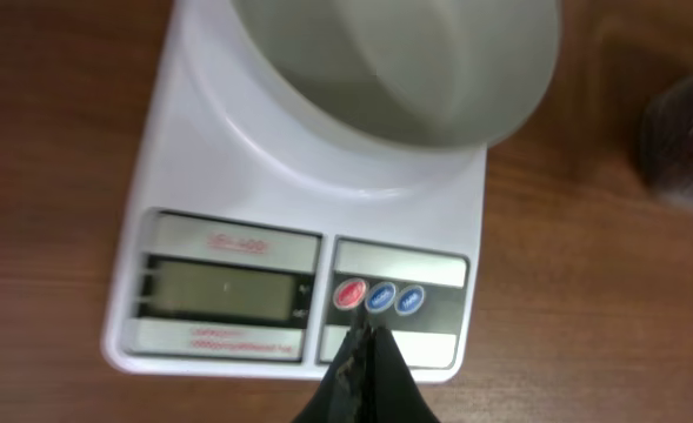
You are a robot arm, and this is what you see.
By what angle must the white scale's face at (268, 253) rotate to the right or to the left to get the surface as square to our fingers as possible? turn it to the left by 21 degrees
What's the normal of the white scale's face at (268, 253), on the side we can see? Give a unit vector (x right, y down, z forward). (0.24, -0.02, -0.97)
